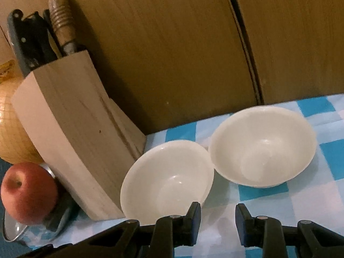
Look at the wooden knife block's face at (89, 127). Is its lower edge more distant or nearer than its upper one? Nearer.
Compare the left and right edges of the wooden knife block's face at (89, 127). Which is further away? The right edge.
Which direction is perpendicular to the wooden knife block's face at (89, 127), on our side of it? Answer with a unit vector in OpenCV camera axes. [0.89, -0.27, -0.37]
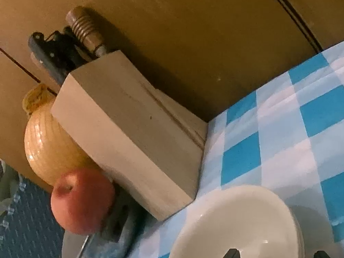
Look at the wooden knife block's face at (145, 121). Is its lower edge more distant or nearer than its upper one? Nearer.
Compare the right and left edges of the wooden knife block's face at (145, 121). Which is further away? The right edge.
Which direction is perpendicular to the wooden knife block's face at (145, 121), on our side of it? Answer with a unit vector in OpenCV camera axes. [0.62, -0.54, -0.57]
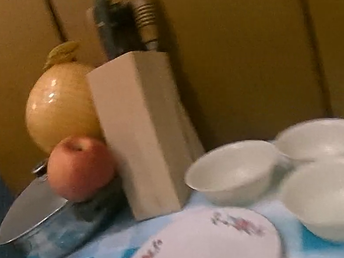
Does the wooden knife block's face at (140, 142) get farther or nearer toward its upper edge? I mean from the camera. Nearer.
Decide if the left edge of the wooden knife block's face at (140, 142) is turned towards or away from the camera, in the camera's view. Away from the camera.
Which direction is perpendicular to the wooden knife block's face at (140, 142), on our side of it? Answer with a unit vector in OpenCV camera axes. [-0.34, 0.16, -0.93]
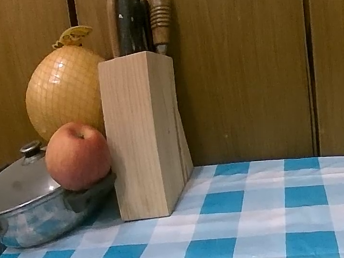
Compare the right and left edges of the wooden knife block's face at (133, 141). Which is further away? The left edge.
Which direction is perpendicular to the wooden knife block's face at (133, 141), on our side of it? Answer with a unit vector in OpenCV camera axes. [-0.28, 0.09, -0.95]
